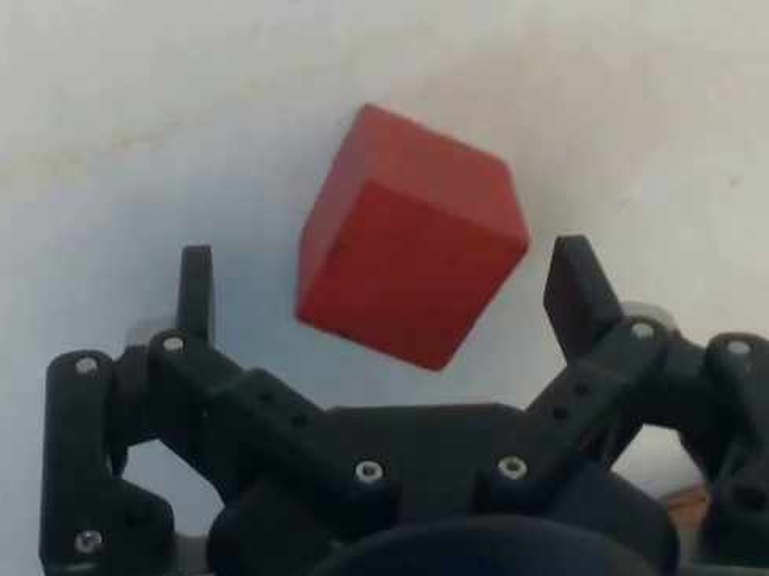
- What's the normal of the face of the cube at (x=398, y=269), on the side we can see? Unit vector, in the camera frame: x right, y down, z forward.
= [0.00, 0.54, -0.84]
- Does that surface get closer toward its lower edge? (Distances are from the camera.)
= No.
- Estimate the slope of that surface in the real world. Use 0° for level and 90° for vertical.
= 2°.
